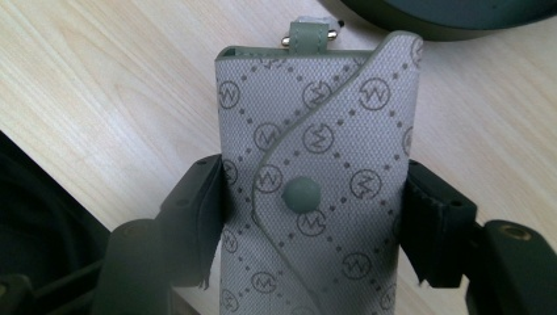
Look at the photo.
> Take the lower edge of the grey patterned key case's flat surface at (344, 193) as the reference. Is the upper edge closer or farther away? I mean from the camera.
closer
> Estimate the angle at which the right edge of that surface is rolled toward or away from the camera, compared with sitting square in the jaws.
toward the camera by 5°
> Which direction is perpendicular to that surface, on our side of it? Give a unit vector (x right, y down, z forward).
(-0.08, 0.22, -0.97)
